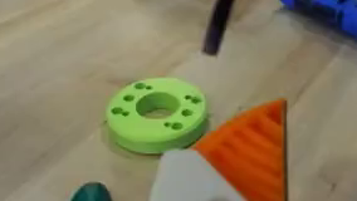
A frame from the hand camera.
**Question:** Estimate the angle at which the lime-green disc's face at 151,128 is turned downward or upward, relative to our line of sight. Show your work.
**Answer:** Normal (right, down, forward): x=-0.07, y=-0.78, z=-0.62
Result: 48° up

